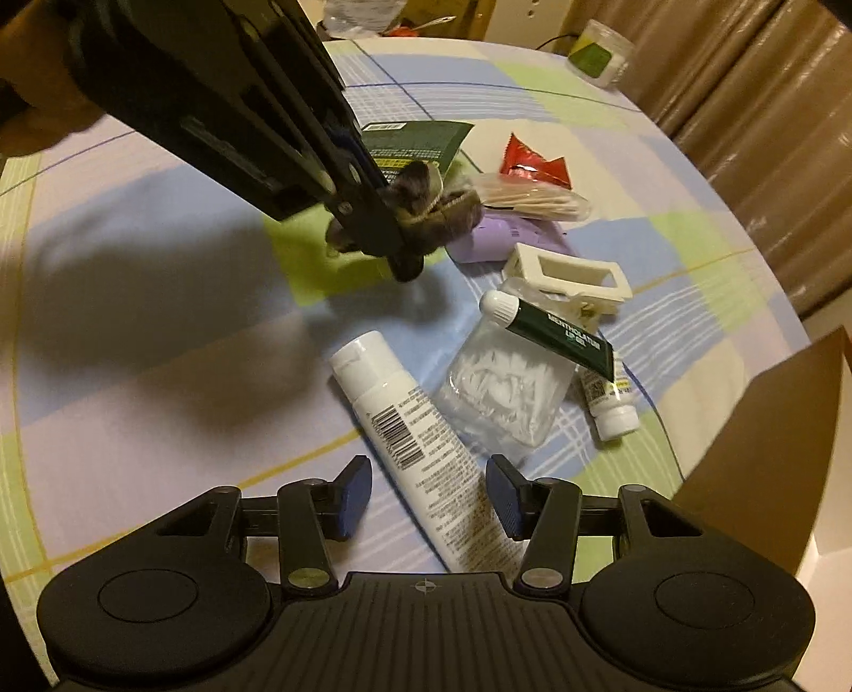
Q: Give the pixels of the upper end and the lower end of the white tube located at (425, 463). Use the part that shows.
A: (353, 340) and (499, 582)
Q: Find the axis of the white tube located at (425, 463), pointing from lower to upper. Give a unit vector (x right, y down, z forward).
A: (-0.50, -0.86, 0.07)
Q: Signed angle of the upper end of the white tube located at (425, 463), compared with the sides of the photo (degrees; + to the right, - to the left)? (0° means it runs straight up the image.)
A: -31
